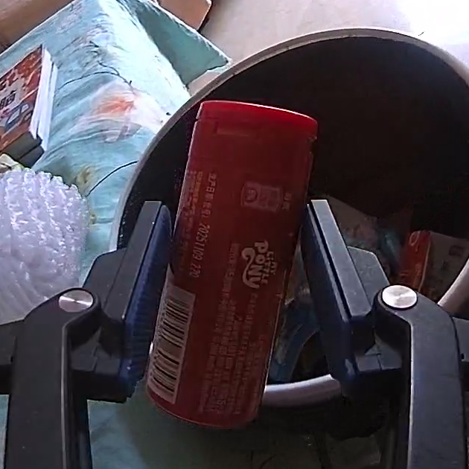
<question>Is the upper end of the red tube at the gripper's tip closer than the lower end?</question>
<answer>yes</answer>
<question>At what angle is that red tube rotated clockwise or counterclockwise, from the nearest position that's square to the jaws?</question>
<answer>11° CW</answer>
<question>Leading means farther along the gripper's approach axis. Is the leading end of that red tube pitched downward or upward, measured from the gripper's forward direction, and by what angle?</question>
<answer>67° up</answer>
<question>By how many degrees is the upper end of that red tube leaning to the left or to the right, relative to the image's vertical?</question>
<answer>11° right</answer>
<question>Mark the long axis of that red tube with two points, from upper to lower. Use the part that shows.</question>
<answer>column 260, row 103 and column 198, row 425</answer>
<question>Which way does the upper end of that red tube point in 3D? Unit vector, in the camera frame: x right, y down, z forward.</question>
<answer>[0.18, -0.97, -0.15]</answer>
